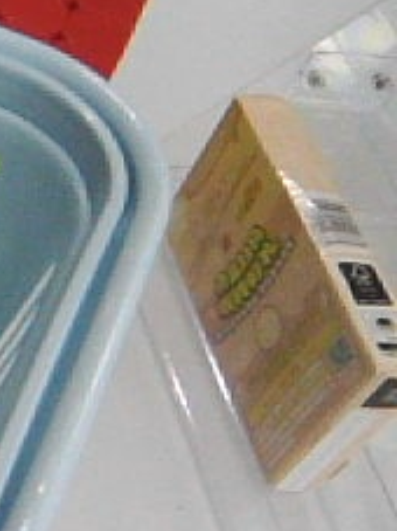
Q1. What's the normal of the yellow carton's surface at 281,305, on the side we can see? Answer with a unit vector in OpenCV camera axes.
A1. x=-0.86, y=-0.05, z=-0.50

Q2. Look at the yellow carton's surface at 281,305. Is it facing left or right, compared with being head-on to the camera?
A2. Left.

